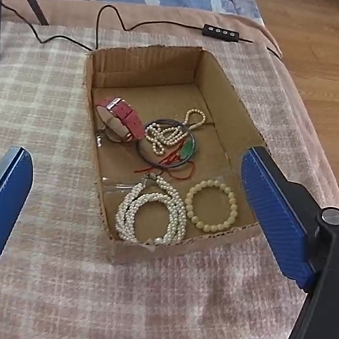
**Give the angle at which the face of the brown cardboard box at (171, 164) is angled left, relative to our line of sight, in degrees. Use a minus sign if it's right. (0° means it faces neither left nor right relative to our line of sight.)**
-10

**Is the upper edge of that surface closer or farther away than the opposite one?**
farther away

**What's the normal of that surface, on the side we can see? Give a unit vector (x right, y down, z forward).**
(0.14, -0.56, -0.81)

